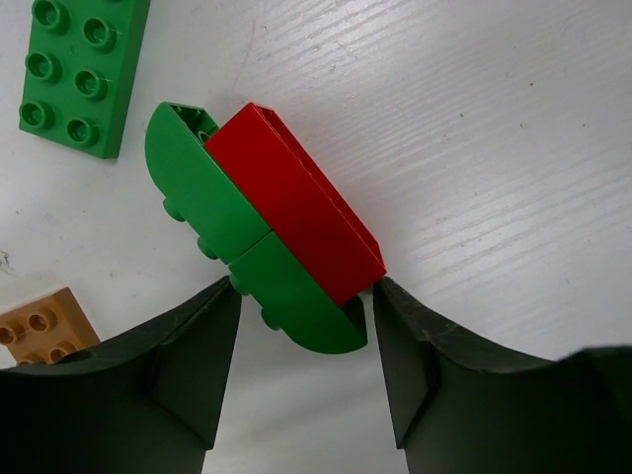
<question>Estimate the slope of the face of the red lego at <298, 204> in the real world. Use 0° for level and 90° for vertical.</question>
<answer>3°.</answer>
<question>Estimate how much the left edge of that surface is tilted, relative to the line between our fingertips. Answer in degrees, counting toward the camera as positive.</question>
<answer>-3</answer>
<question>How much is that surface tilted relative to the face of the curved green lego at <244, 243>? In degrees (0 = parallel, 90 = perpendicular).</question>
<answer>5°.</answer>
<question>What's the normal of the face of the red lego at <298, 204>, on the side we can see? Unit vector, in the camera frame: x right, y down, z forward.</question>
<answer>x=-0.05, y=0.20, z=-0.98</answer>
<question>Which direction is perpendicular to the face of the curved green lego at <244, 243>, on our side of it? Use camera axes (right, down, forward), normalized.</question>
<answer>x=-0.11, y=0.26, z=-0.96</answer>
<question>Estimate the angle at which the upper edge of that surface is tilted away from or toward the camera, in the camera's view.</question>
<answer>Toward by 17°.</answer>
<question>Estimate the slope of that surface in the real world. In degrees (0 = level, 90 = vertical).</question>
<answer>3°.</answer>
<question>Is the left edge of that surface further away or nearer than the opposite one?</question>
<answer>Further away.</answer>
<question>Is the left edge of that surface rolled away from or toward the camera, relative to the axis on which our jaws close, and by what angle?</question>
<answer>Away by 6°.</answer>
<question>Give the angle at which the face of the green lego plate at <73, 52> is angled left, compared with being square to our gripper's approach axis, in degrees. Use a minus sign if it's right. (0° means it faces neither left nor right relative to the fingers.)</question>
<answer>2</answer>
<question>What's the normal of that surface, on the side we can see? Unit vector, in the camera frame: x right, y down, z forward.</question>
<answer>x=-0.03, y=0.24, z=-0.97</answer>
